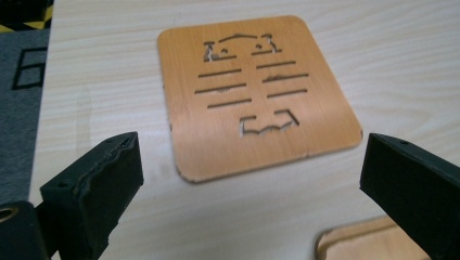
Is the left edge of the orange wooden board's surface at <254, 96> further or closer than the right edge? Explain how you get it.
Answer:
Normal (right, down, forward): x=0.07, y=-0.44, z=-0.90
Result: closer
